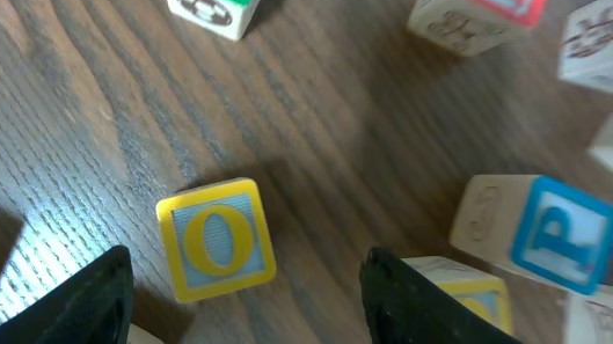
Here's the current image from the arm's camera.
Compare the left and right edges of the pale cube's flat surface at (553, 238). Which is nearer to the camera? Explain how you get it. Normal (right, down, forward): (0.21, -0.01, -0.98)
Result: left
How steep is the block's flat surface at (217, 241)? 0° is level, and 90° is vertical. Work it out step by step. Normal (right, down, forward): (0.25, -0.01, -0.97)
Up: (0.23, -0.01, -0.97)
Result: 1 degree
